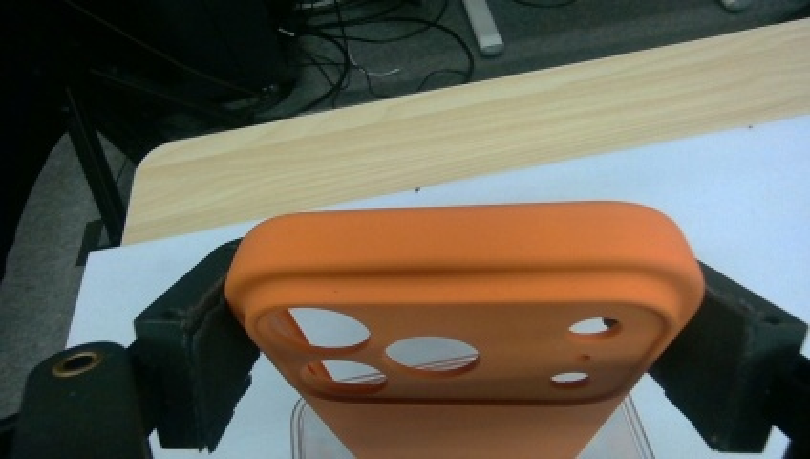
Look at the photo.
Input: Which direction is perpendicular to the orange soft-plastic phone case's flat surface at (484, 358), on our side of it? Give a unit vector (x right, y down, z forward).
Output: (-0.07, 0.70, -0.71)
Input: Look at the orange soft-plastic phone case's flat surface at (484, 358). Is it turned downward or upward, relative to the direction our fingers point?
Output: down
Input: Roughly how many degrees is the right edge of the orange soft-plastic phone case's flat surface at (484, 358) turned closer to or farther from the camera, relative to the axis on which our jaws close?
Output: closer by 4°
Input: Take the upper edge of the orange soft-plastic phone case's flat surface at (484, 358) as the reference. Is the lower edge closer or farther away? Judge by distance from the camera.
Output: farther away
